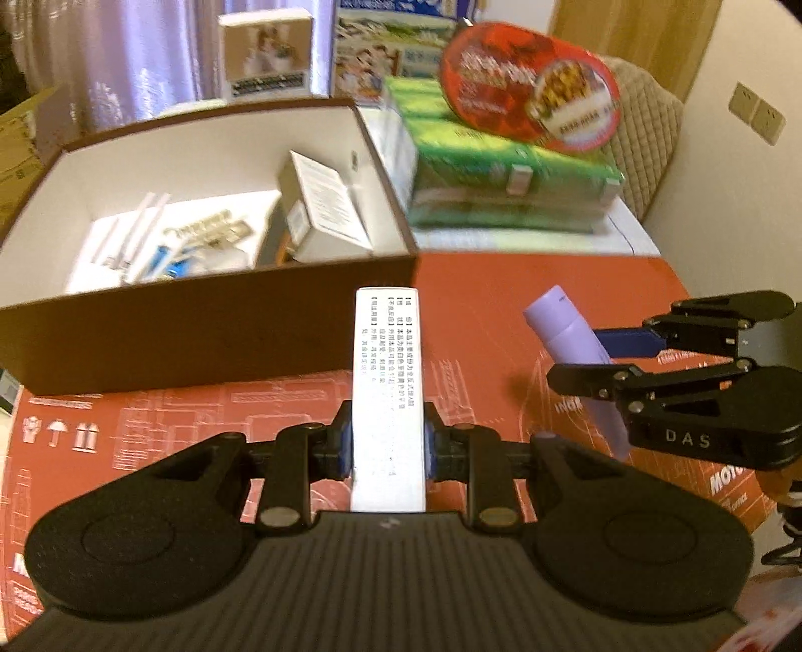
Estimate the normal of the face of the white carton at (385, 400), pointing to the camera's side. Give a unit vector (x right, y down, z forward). x=0.08, y=-0.42, z=-0.90
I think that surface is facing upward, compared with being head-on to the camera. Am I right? yes
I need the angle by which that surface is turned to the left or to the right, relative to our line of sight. right by 2°
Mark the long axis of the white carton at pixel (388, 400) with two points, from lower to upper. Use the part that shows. (390, 513) and (386, 287)
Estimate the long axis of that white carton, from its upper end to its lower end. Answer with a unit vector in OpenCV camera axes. x=0.03, y=0.91, z=-0.42
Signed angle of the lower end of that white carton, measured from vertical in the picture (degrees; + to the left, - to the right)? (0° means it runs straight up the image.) -1
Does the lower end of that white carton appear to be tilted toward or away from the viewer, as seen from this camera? toward
